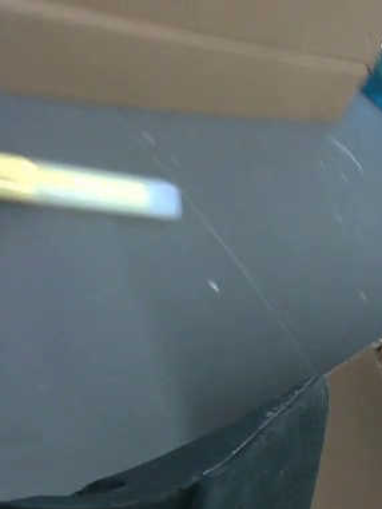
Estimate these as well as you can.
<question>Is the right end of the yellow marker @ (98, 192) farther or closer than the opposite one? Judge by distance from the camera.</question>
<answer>Farther</answer>
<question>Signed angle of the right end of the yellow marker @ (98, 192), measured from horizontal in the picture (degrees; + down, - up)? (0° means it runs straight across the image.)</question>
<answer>8</answer>
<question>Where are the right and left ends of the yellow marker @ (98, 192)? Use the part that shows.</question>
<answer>(181, 204) and (0, 177)</answer>
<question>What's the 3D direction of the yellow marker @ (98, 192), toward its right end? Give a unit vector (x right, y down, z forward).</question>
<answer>[0.94, 0.06, 0.33]</answer>
